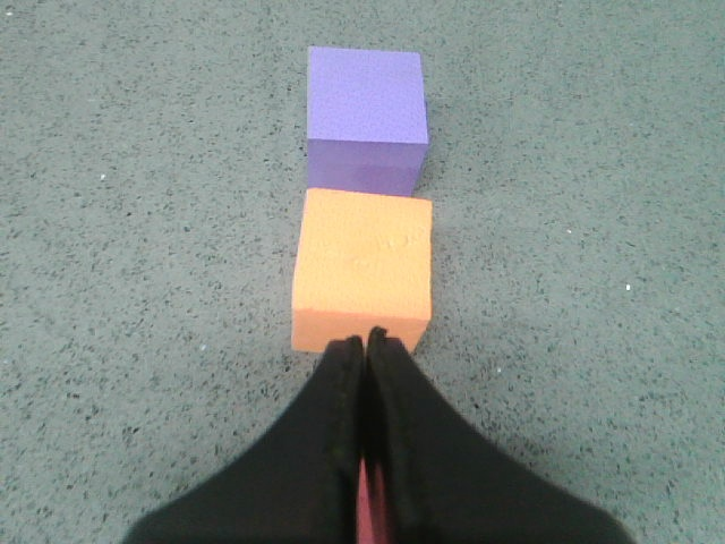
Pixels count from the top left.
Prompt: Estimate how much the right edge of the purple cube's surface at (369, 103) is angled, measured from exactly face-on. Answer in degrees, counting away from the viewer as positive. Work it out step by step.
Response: Normal (right, down, forward): (0.08, -0.40, -0.91)
Result: 7

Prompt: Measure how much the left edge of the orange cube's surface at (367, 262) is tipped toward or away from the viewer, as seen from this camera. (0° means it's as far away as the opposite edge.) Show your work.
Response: Normal (right, down, forward): (0.08, -0.39, -0.92)
Result: Toward by 6 degrees.

